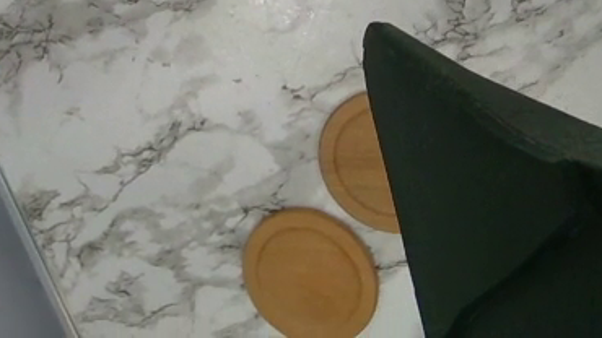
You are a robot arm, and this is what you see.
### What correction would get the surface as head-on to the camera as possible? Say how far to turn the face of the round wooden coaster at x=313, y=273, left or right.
Turn it 13 degrees right.

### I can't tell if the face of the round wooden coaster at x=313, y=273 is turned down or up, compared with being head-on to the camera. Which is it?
Down.

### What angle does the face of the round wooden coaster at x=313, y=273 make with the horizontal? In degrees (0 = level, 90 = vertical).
1 degree.

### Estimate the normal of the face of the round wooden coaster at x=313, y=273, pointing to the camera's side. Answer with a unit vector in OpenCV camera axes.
x=-0.21, y=0.33, z=-0.92

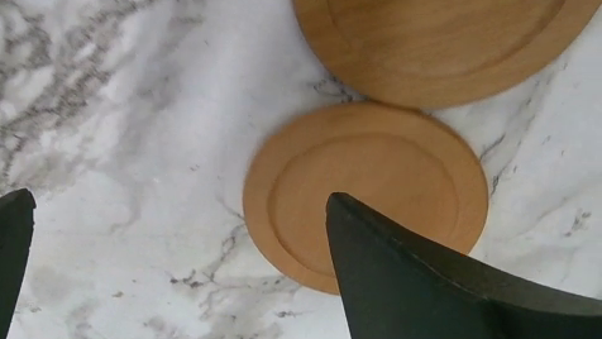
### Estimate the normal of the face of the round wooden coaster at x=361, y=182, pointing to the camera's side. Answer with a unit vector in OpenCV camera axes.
x=-0.02, y=0.53, z=-0.85

